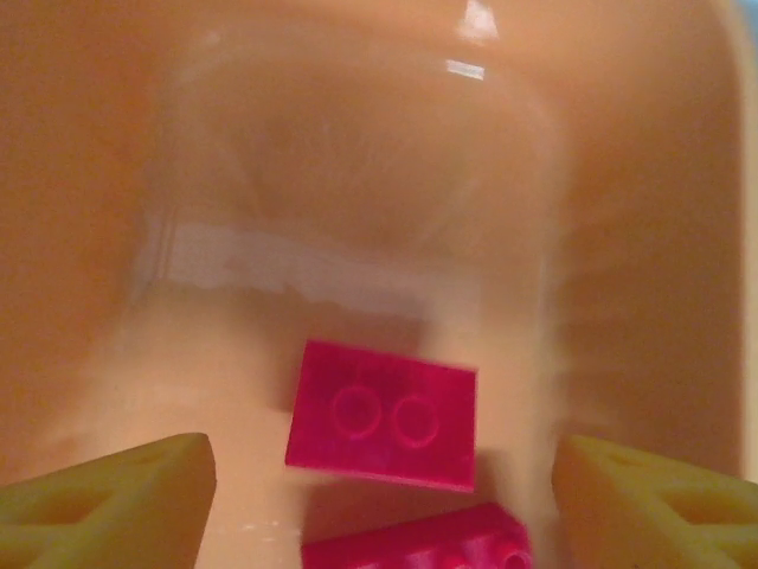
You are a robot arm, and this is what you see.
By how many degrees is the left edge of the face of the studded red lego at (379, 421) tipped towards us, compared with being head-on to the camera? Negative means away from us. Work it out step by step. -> Normal (right, down, forward): x=0.18, y=-0.19, z=-0.97
Result: 10
